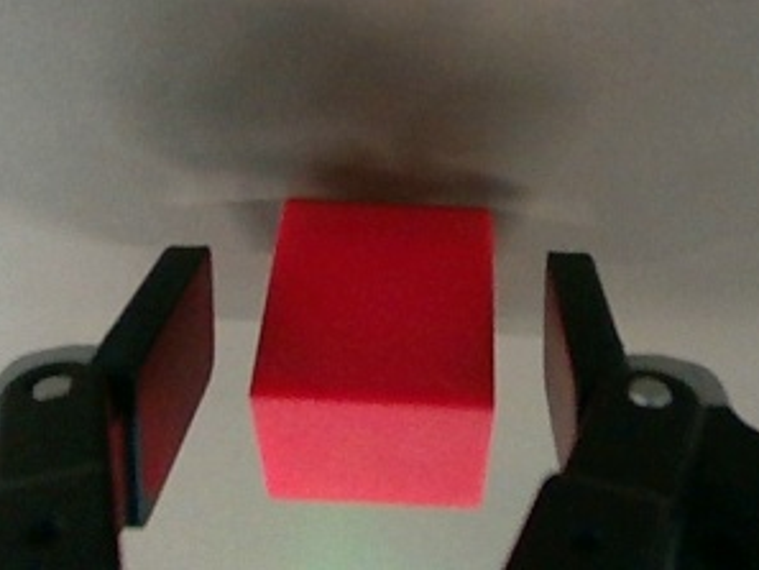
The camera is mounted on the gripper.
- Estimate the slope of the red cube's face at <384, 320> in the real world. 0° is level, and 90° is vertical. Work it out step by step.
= Normal (right, down, forward): (-0.03, -0.45, -0.89)
Up: (-0.08, 0.82, -0.57)
Result: 82°
